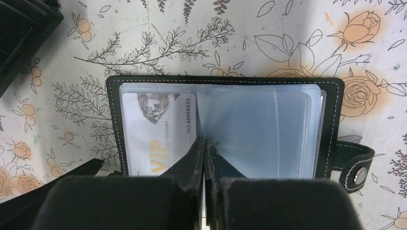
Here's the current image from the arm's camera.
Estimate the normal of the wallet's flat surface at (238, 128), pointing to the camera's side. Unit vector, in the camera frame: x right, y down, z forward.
x=-0.19, y=0.23, z=-0.95
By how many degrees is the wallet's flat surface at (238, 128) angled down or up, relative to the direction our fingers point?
36° up
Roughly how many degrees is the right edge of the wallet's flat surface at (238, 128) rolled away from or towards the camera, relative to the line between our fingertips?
10° towards
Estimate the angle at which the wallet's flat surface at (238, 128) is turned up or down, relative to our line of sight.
17° down
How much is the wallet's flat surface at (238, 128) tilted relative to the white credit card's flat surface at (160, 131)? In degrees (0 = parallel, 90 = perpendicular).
1°
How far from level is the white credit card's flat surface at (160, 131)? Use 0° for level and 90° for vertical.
0°
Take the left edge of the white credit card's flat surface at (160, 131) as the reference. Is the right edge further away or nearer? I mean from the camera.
Nearer
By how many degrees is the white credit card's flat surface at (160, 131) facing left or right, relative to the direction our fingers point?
13° left
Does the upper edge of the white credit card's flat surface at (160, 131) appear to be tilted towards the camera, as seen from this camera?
Yes
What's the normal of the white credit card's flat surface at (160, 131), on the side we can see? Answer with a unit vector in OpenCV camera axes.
x=-0.20, y=0.24, z=-0.95
